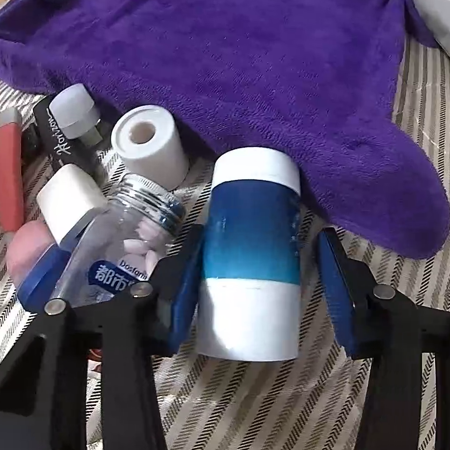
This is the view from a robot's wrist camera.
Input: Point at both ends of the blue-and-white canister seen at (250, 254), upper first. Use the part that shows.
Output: (253, 146) and (249, 361)
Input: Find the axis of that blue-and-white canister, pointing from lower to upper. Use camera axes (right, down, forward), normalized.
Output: [0.05, -0.96, 0.27]
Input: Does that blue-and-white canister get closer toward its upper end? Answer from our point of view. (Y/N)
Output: N
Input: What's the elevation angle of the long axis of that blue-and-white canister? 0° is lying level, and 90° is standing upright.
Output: 2°
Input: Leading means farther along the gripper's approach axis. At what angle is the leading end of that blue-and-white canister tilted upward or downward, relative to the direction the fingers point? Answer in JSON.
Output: {"direction": "up", "degrees": 47}
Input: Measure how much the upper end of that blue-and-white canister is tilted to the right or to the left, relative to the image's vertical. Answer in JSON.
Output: {"direction": "right", "degrees": 1}
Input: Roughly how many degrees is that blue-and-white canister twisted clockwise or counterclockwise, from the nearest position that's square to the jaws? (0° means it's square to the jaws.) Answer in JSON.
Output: {"direction": "none", "degrees": 0}
